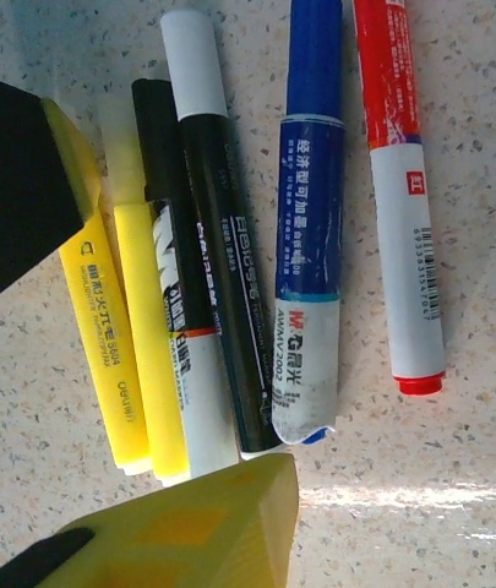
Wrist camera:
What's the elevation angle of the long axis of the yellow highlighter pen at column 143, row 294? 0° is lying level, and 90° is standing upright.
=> 1 deg
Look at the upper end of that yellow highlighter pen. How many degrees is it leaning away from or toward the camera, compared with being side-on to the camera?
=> toward the camera by 1 deg
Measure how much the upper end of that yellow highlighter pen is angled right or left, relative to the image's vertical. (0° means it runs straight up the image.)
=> left by 8 deg
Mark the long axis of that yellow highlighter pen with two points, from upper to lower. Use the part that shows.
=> column 114, row 94 and column 172, row 484
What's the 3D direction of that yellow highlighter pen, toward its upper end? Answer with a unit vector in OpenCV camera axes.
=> (-0.12, -0.99, -0.04)
